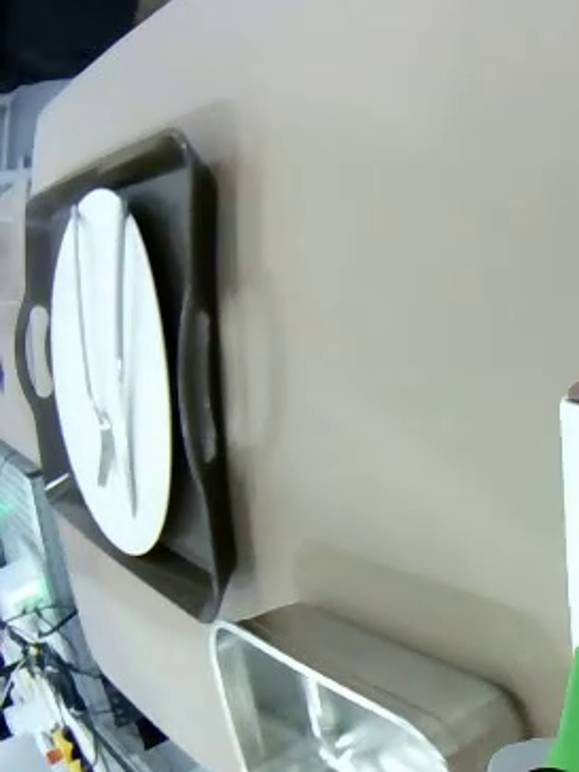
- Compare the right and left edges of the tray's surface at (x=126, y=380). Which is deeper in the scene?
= the left edge
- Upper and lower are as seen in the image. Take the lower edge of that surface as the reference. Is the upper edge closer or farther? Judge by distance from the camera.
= closer
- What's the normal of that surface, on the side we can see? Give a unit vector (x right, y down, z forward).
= x=-0.83, y=0.18, z=-0.53
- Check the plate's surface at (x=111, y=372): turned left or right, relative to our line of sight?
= left
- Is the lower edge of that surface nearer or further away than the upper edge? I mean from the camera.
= further away
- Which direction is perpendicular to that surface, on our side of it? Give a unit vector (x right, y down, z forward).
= x=-0.83, y=0.18, z=-0.52
